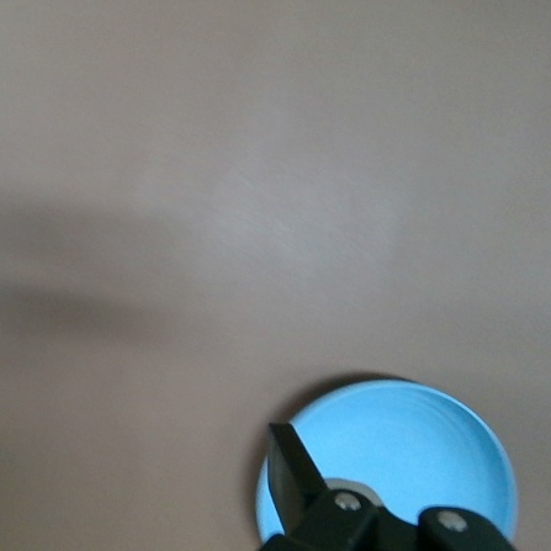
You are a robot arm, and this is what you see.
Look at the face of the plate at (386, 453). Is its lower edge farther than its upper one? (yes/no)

Yes.

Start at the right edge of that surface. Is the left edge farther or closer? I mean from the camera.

Closer.

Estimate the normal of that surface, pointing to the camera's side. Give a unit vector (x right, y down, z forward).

x=0.22, y=0.12, z=-0.97

